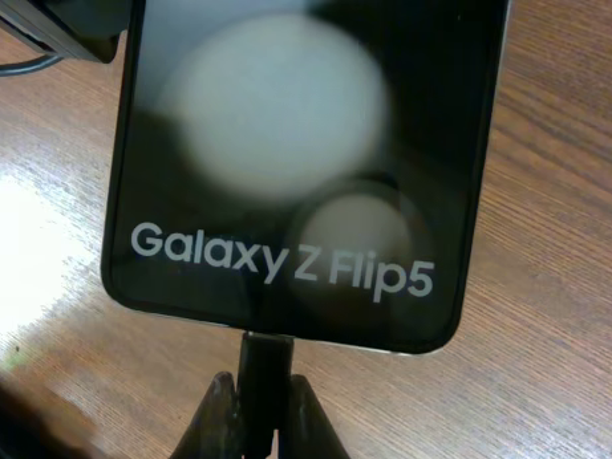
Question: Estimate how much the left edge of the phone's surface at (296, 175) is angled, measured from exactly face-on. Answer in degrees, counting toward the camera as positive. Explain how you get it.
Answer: Normal (right, down, forward): [0.01, 0.02, -1.00]
Result: -1

